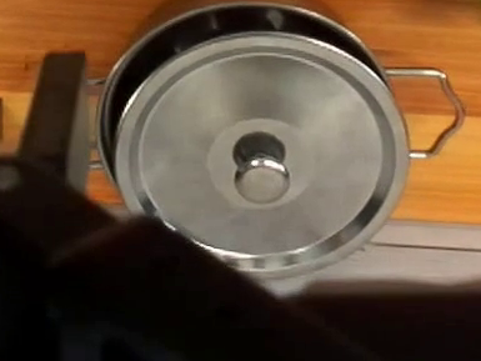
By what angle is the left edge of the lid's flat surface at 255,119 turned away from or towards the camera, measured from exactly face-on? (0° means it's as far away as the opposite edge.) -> Towards by 5 deg
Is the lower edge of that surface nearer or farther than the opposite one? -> Farther
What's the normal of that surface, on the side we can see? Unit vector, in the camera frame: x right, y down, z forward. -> (0.06, 0.59, -0.80)
